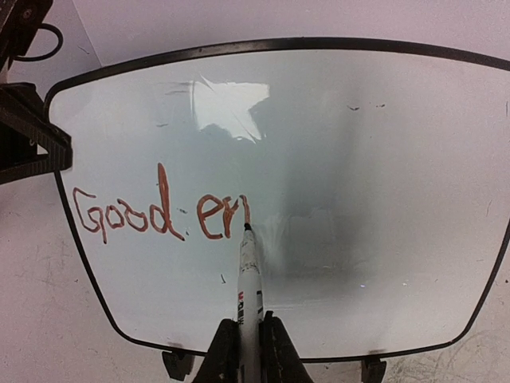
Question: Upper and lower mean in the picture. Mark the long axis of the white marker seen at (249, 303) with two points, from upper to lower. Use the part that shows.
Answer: (248, 223) and (250, 382)

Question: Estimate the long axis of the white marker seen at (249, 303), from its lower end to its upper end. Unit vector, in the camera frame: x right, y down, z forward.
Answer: x=-0.03, y=-0.38, z=0.93

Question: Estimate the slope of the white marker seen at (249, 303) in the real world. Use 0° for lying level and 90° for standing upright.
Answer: 30 deg

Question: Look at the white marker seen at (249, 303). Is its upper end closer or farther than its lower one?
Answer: farther

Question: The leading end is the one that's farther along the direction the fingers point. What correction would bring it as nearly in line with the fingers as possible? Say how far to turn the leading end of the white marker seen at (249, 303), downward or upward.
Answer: turn it 4 deg upward

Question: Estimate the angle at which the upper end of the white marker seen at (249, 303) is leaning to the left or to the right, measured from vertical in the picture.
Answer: 1 deg to the left

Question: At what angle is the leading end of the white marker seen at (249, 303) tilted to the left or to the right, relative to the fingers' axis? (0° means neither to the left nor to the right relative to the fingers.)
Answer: 1 deg to the left

